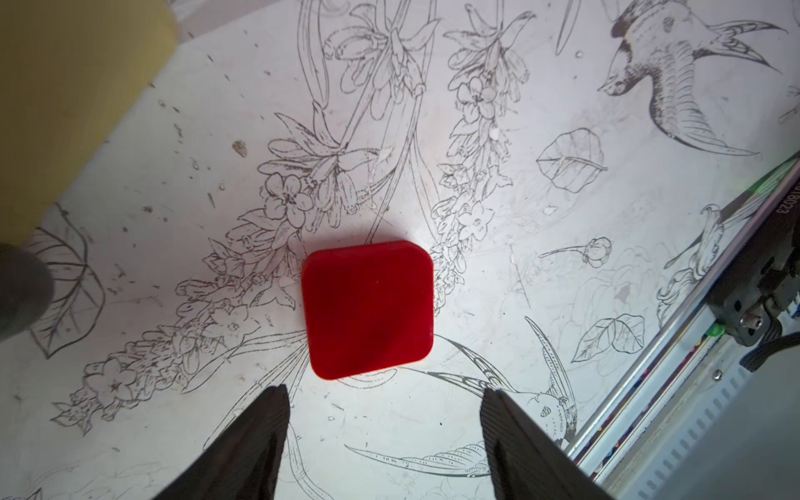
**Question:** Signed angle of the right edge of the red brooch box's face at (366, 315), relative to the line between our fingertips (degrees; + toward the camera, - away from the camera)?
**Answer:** -13

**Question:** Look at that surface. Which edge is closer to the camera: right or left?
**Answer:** The left edge.

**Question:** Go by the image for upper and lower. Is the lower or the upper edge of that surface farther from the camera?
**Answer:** The lower edge.

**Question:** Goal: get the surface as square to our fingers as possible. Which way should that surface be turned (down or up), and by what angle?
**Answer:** Turn it 13 degrees down.

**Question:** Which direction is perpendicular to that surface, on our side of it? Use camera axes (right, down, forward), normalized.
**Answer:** [0.27, 0.25, -0.93]

